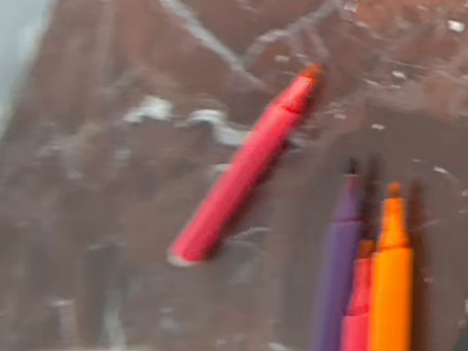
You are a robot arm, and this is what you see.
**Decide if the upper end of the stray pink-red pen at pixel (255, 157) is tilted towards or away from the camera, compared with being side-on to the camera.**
Towards

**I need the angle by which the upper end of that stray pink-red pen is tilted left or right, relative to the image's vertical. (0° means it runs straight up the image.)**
Right by 34°

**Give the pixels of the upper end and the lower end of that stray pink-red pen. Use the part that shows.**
(318, 65) and (180, 266)

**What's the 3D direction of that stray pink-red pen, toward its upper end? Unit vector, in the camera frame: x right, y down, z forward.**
x=0.46, y=-0.70, z=-0.55

